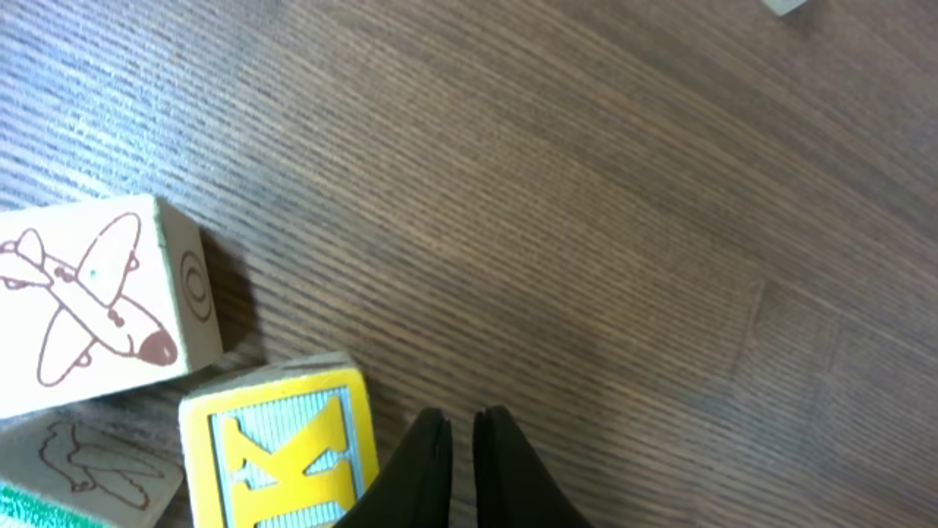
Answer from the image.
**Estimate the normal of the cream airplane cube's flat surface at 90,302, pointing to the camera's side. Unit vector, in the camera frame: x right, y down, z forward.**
[0.31, -0.09, -0.95]

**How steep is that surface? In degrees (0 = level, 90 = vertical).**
0 degrees

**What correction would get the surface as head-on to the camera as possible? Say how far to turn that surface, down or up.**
turn it 1 degree down

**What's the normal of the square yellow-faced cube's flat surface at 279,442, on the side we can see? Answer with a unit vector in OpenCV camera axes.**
[0.27, -0.10, -0.96]

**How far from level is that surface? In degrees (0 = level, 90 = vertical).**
2 degrees

